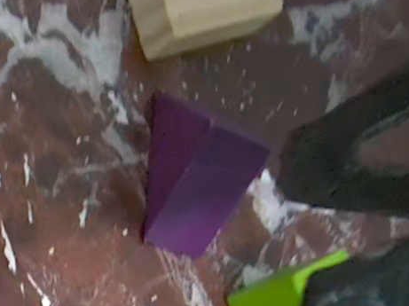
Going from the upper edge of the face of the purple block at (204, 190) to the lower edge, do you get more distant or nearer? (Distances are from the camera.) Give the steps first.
Normal (right, down, forward): x=0.50, y=0.36, z=-0.79
Result: more distant
